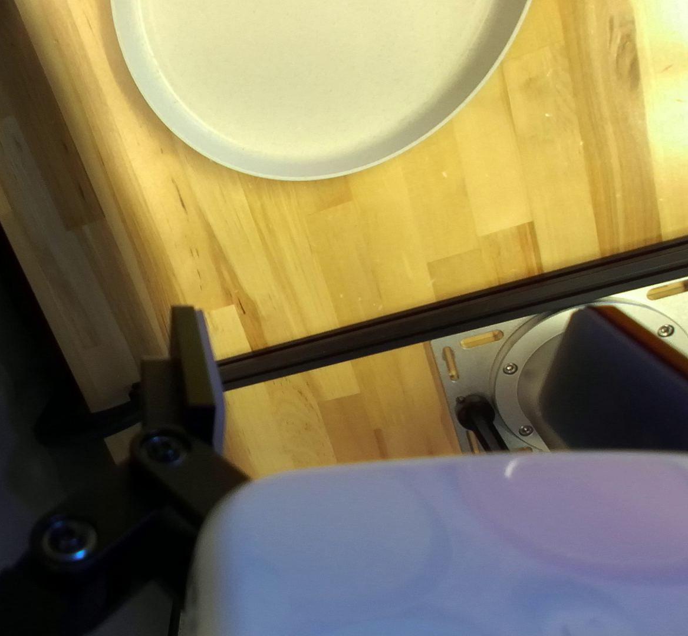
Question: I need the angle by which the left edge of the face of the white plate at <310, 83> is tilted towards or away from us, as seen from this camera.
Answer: 4 deg towards

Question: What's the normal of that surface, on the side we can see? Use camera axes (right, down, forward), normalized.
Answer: [0.12, 0.39, -0.92]

